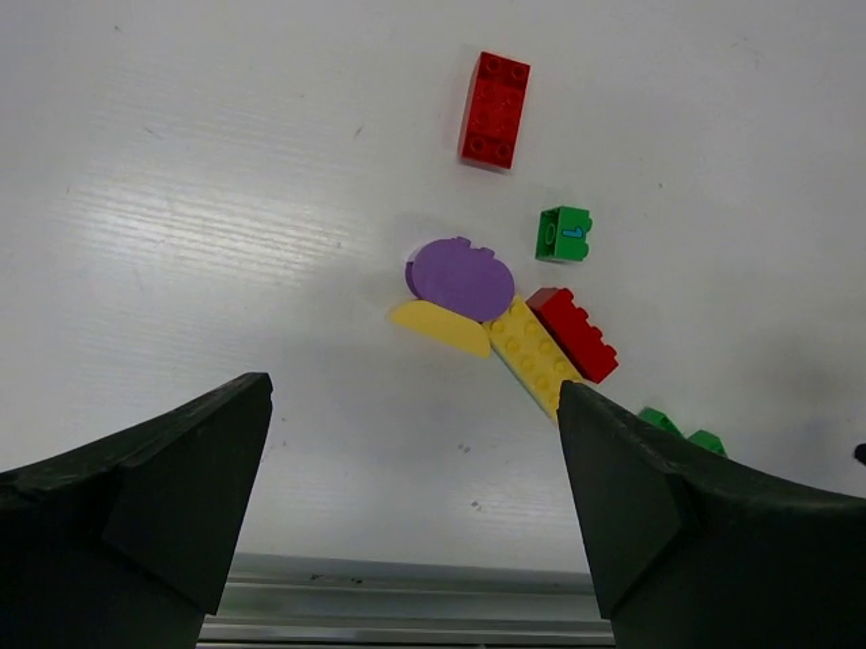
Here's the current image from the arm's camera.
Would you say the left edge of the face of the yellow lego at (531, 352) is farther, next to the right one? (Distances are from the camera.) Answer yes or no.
no
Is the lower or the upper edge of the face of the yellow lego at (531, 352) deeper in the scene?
the lower edge
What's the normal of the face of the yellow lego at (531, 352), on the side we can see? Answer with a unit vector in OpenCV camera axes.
x=0.16, y=0.16, z=-0.97
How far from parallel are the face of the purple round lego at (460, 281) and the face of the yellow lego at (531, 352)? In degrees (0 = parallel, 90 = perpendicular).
5 degrees
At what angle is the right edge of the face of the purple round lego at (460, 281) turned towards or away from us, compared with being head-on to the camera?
away from us by 14 degrees
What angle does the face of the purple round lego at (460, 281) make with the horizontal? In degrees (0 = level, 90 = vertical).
1 degree
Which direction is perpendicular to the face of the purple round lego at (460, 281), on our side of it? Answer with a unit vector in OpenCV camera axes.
x=0.20, y=0.09, z=-0.98
